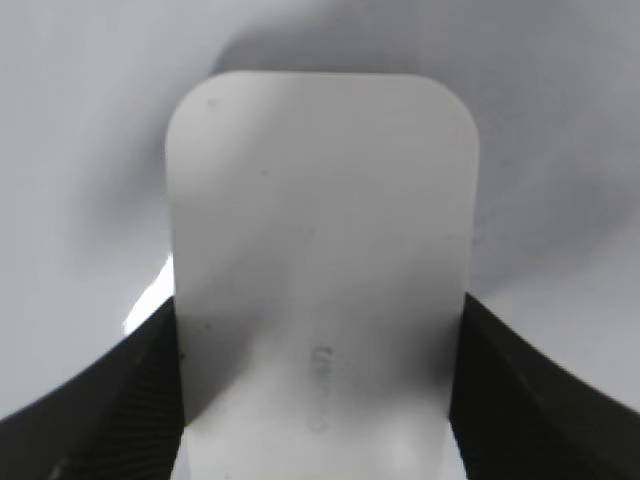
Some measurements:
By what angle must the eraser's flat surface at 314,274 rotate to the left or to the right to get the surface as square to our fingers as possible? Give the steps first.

Normal (right, down, forward): x=0.03, y=0.27, z=-0.96
Fingers: x=-0.02, y=-0.45, z=0.89
Result: Turn it to the left by 1 degree.

